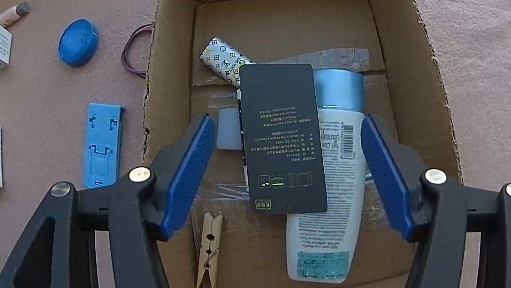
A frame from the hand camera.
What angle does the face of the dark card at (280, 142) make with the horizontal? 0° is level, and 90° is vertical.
4°
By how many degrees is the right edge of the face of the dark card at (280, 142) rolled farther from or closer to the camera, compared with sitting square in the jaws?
4° closer
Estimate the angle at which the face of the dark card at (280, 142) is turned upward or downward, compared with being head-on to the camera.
4° up
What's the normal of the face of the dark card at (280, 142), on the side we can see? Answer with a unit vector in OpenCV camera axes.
[-0.18, -0.06, -0.98]
